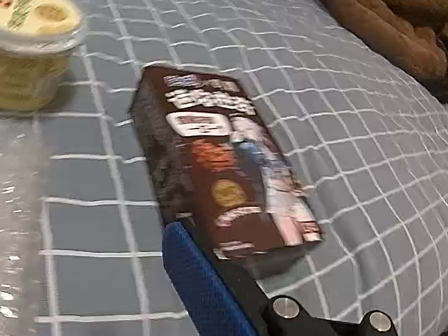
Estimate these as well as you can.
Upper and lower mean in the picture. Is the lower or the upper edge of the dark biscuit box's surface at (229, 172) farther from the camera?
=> the upper edge
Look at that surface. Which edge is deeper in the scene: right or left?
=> the right edge
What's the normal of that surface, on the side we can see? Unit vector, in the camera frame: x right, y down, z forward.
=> [0.47, -0.62, -0.63]
